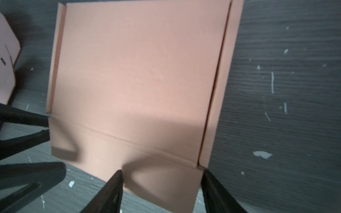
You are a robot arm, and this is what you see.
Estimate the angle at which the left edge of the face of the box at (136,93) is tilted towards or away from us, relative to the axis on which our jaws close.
away by 18°
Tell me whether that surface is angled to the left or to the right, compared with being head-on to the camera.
left
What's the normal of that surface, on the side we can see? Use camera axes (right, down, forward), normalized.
(-0.24, 0.01, -0.97)
